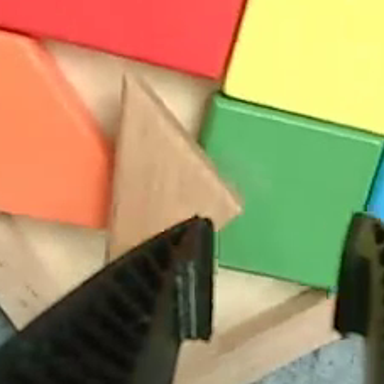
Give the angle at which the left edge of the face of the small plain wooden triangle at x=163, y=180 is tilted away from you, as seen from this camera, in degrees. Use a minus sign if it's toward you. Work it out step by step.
Normal (right, down, forward): x=-0.08, y=0.33, z=-0.94
Result: 7
